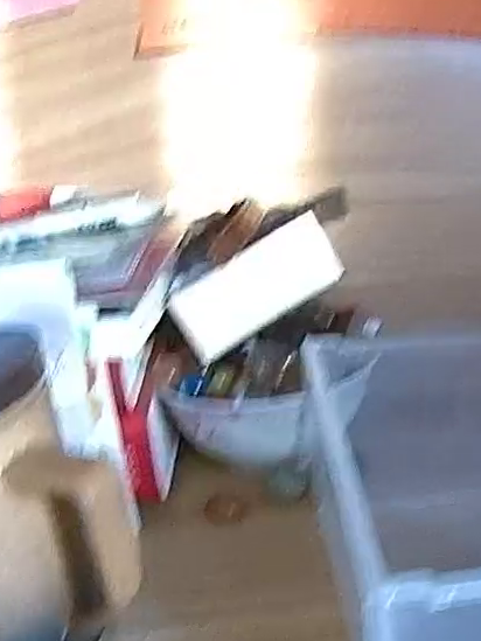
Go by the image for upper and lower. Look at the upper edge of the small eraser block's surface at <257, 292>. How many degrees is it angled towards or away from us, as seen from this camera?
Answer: 4 deg towards
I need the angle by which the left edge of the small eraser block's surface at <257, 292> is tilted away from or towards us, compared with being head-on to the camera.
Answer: 4 deg towards
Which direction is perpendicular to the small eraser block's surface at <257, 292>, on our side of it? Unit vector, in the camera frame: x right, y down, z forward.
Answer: [0.05, 0.11, -0.99]
